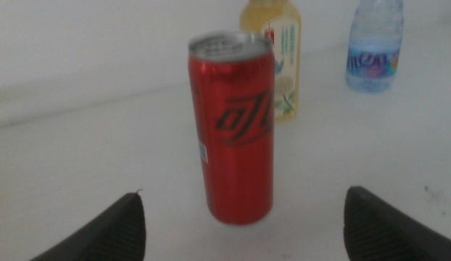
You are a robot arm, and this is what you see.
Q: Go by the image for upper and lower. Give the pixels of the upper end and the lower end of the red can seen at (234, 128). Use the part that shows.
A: (226, 32) and (242, 224)
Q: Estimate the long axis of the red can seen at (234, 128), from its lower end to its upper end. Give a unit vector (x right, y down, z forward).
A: x=-0.08, y=-0.84, z=-0.54
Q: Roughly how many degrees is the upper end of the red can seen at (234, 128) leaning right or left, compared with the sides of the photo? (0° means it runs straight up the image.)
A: Left by 5 degrees
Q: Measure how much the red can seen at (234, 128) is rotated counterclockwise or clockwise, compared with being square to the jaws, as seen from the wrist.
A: Counterclockwise by 2 degrees
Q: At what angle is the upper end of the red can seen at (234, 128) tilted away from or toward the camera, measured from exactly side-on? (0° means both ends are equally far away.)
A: Toward by 36 degrees
